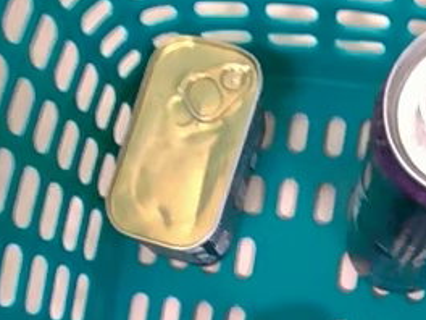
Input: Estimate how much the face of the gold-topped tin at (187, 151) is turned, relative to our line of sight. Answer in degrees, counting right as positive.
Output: -10
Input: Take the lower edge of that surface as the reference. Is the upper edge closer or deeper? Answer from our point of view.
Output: Deeper.
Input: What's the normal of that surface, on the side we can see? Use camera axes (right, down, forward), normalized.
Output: (-0.13, -0.37, -0.92)
